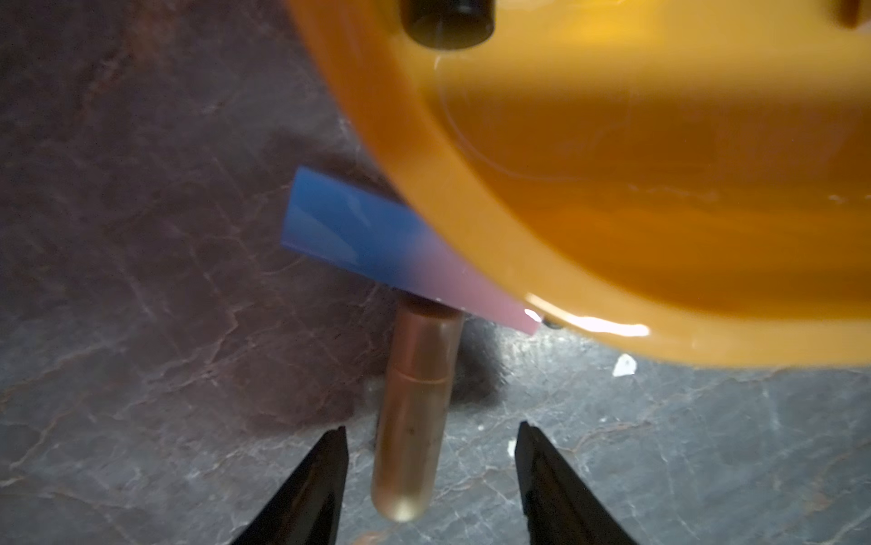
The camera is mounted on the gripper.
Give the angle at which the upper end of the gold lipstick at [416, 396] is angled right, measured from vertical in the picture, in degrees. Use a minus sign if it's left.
7

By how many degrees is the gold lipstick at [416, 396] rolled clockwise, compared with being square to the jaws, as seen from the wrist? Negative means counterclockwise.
8

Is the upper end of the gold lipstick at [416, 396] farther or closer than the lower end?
Closer.

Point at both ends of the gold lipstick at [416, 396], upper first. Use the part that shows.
[428, 296] and [401, 522]

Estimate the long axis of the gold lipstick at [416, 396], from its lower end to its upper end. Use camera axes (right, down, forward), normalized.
(0.13, -0.97, -0.22)

